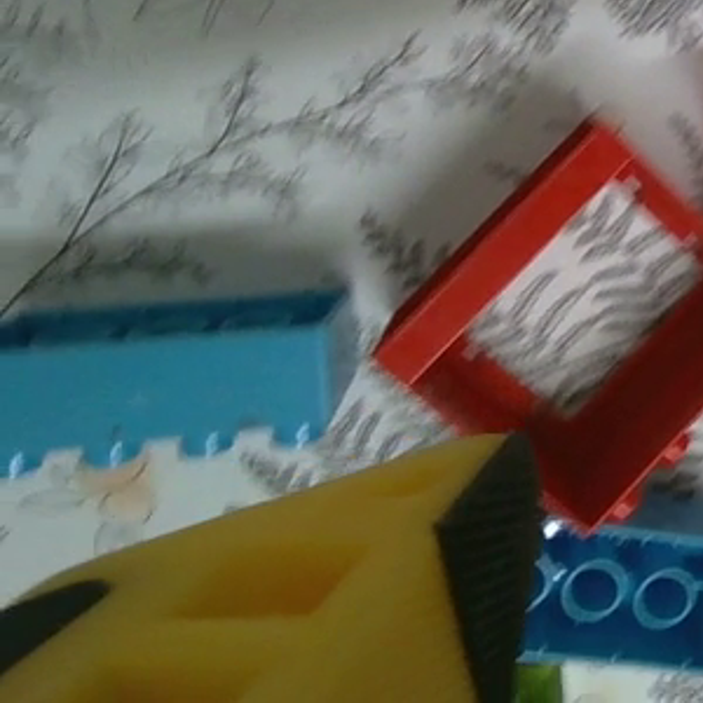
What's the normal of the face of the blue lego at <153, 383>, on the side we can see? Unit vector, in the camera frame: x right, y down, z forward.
[-0.16, 0.35, -0.92]
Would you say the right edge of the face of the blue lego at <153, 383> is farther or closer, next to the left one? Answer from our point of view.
closer
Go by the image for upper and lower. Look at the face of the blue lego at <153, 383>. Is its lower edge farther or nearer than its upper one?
farther
